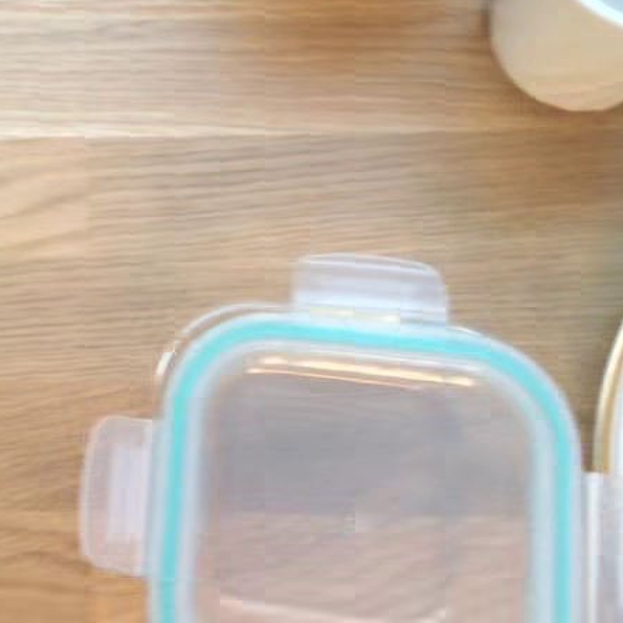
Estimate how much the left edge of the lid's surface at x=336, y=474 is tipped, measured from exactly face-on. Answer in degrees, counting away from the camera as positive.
-7

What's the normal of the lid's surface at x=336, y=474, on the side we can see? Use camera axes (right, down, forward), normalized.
(0.10, -0.08, -0.99)

